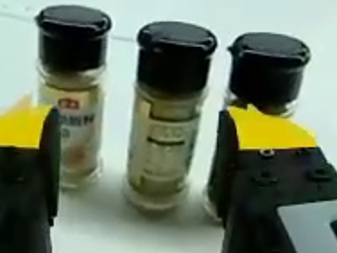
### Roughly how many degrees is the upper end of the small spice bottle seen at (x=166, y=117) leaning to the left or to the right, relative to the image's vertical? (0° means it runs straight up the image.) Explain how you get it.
Ends: upper (x=179, y=22); lower (x=150, y=211)
Result: 8° to the right.

